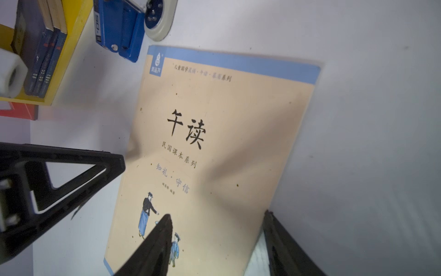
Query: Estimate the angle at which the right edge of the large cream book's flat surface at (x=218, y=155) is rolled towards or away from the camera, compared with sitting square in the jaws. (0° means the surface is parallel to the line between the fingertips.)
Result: Towards by 32 deg
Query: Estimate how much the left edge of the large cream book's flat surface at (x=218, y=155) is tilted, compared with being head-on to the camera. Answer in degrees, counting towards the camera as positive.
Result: -32
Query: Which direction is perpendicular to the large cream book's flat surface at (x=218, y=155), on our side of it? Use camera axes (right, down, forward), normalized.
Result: [-0.51, 0.02, -0.86]
